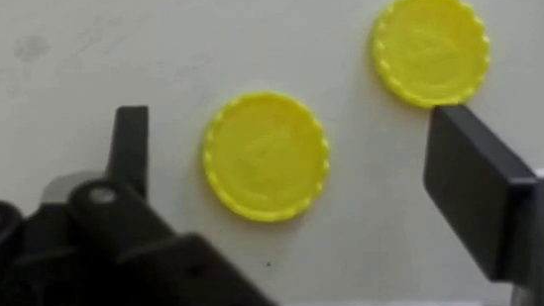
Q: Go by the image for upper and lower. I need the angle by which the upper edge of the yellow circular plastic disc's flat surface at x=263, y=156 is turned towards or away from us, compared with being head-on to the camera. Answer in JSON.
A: {"direction": "away", "degrees": 2}
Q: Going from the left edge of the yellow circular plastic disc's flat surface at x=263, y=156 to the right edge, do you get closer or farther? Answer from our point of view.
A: farther
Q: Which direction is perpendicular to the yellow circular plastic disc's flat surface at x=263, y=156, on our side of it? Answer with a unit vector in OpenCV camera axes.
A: x=0.27, y=-0.03, z=-0.96
